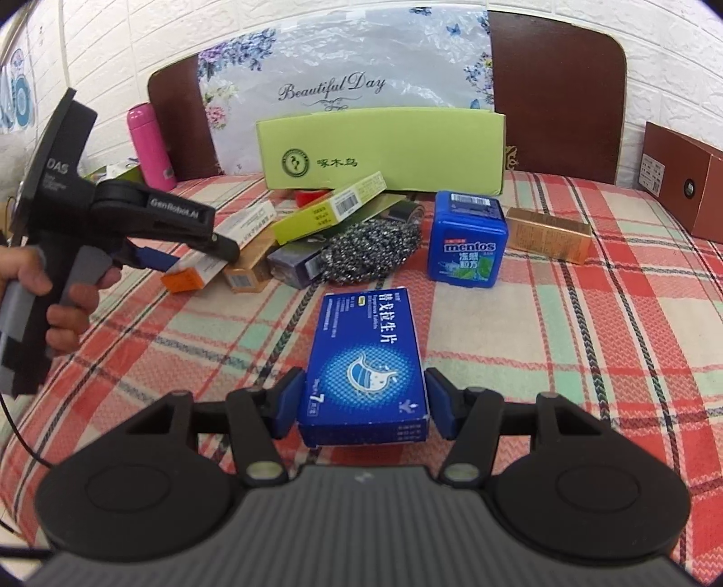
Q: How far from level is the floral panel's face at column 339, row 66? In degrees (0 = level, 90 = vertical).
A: 87°
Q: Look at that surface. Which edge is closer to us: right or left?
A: the right edge
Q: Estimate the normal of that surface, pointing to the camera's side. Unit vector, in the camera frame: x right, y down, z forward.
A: x=-0.26, y=0.60, z=-0.76
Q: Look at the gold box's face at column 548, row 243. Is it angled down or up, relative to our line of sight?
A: down
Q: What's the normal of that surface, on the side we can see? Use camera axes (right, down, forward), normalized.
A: x=-0.51, y=0.52, z=-0.68
